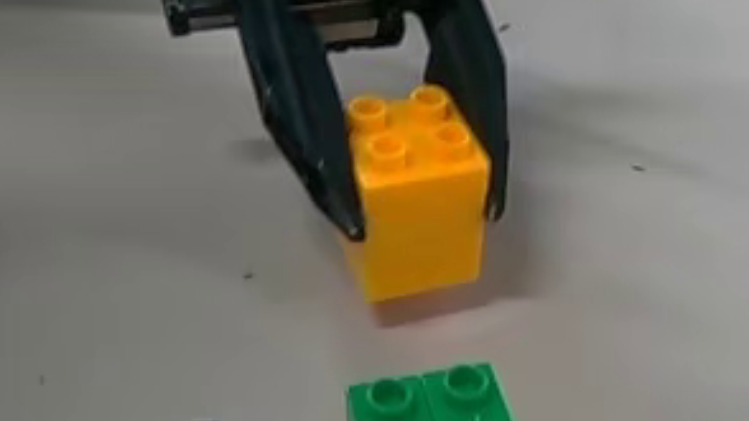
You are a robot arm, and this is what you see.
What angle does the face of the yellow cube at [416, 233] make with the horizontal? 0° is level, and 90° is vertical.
84 deg

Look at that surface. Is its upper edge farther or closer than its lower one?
closer

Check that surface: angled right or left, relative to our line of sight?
right

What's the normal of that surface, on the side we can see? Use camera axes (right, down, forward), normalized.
(0.24, 0.69, -0.68)

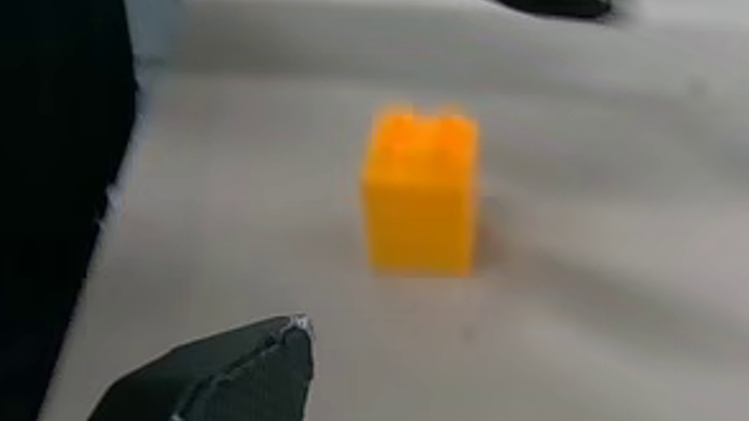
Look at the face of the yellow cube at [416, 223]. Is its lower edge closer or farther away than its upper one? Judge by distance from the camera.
farther away

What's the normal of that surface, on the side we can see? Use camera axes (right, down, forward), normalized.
(-0.06, 0.62, -0.79)

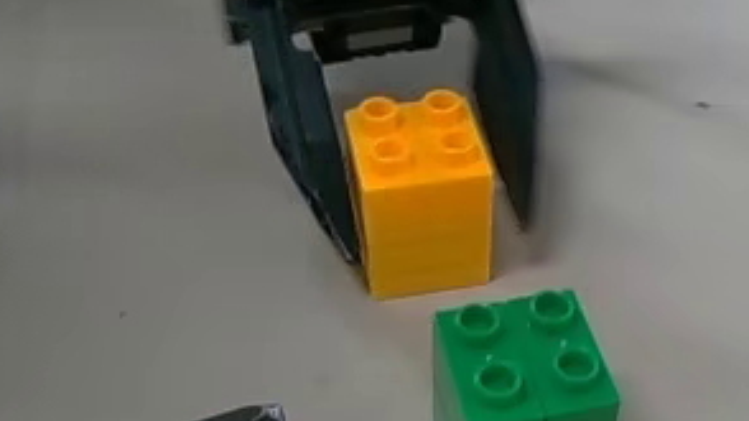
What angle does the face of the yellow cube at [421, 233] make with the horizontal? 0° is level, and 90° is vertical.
87 deg

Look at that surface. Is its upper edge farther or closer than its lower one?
closer

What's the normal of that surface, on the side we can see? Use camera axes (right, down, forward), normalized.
(0.17, 0.61, -0.77)

